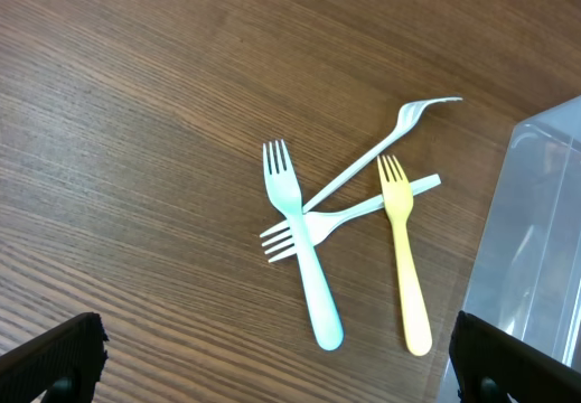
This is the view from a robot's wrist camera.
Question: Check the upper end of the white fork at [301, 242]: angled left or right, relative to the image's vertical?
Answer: Left

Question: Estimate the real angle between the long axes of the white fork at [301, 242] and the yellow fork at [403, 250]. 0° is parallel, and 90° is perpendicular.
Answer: 12 degrees

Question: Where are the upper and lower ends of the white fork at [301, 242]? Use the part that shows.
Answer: [268, 143] and [336, 348]

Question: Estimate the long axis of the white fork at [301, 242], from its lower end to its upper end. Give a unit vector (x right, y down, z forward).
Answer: (-0.31, -0.95, 0.07)

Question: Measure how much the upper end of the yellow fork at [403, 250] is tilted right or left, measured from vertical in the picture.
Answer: 8 degrees left

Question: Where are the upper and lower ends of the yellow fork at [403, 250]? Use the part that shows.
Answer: [390, 154] and [417, 355]

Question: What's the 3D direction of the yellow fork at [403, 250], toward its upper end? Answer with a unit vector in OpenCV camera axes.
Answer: (-0.11, -0.99, 0.08)

